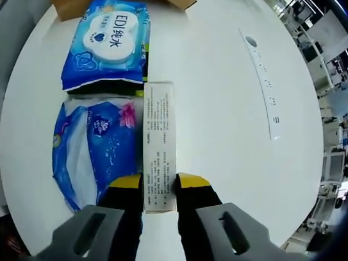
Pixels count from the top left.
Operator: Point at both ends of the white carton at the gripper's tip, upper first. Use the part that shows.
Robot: 159,82 and 159,212
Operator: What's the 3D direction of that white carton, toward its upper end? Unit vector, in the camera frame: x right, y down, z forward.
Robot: (-0.03, -0.99, 0.16)
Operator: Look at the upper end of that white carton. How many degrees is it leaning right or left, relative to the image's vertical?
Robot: 0 deg
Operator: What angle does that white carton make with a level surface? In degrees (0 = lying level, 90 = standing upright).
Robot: 3 deg
